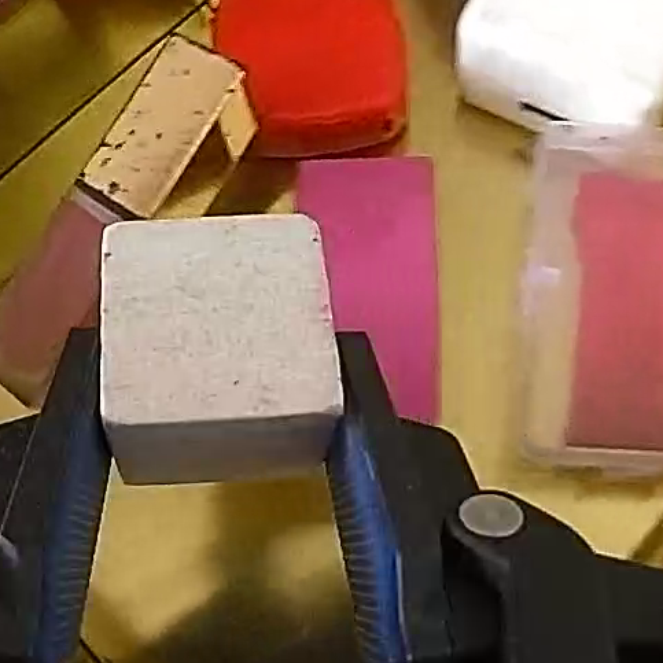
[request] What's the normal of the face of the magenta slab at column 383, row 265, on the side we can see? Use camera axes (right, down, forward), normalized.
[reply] [-0.11, -0.32, -0.94]
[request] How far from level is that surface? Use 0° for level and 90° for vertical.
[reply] 1 deg.
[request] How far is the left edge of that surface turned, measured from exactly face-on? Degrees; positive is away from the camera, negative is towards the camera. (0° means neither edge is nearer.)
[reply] 3
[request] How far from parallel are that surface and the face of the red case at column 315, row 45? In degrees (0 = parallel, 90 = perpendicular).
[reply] 4 deg.
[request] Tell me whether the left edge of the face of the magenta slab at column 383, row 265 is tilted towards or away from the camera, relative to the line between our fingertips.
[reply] Away.
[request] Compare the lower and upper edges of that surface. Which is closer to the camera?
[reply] Lower.
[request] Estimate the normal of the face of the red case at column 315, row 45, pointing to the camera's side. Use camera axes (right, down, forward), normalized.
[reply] [-0.07, -0.27, -0.96]
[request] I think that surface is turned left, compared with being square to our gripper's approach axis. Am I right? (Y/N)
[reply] Y
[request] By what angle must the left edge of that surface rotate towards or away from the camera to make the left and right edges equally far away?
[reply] Turn it towards the camera by 7 deg.
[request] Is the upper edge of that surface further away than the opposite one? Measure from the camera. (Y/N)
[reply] Y
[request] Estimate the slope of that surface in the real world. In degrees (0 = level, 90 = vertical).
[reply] 4 deg.
